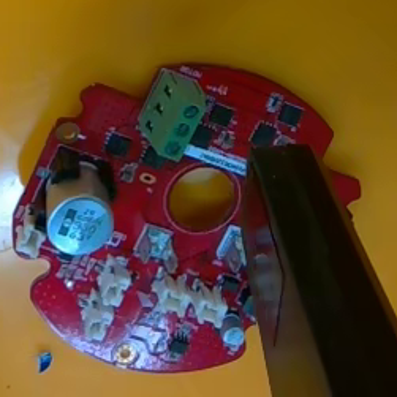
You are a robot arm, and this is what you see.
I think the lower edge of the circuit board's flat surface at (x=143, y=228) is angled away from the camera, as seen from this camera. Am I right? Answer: Yep
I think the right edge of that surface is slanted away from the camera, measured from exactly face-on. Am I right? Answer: Yep
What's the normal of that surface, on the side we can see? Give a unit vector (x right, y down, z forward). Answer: x=0.23, y=0.54, z=-0.81
